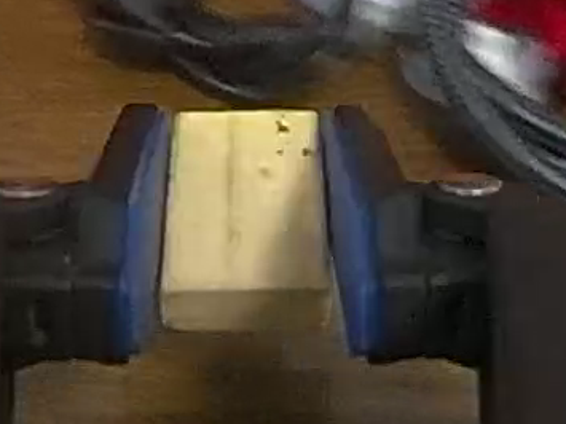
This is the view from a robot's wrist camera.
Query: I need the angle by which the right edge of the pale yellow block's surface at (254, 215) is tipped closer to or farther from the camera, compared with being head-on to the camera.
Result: 1 deg farther from the camera
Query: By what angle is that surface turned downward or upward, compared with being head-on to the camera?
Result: 25 deg upward
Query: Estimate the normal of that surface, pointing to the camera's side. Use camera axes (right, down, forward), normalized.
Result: [0.03, -0.42, -0.91]
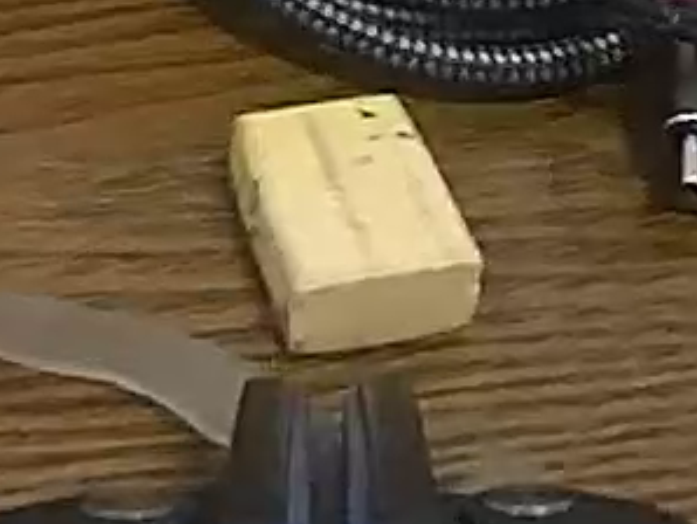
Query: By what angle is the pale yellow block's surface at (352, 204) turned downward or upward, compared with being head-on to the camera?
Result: 47 deg upward
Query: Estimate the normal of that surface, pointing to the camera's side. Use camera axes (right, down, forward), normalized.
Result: [0.07, -0.71, -0.70]
